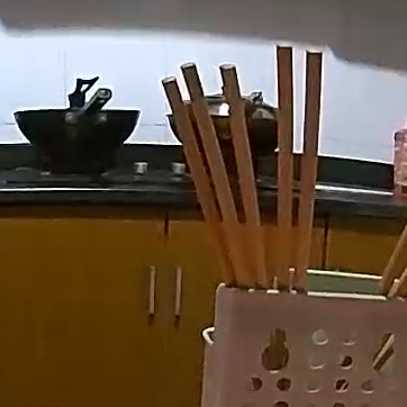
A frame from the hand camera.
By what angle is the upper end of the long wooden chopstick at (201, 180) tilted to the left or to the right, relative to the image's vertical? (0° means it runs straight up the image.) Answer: to the left by 18°
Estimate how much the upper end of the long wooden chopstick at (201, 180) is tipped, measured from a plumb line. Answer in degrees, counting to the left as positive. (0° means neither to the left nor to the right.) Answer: 20
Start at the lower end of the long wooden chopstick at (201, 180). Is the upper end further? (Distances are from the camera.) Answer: no
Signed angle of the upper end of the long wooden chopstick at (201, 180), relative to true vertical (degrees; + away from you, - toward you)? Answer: -22
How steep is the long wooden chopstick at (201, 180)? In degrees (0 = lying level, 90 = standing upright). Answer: 61°
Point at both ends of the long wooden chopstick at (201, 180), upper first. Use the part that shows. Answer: (166, 78) and (234, 284)
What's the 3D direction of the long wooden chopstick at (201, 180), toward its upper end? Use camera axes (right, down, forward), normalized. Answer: (-0.27, -0.86, -0.43)
